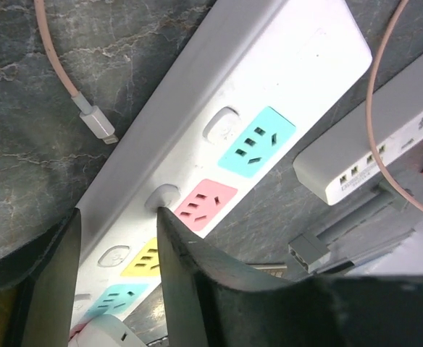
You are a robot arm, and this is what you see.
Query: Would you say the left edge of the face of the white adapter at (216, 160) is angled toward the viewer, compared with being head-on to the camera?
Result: Yes.
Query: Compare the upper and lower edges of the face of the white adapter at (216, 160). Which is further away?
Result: The lower edge.
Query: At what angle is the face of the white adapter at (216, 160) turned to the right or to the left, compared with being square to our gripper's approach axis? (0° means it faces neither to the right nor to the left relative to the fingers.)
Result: To the right by 23°.
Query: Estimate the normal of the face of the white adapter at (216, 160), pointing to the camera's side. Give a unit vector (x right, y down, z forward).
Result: (0.56, 0.63, -0.54)
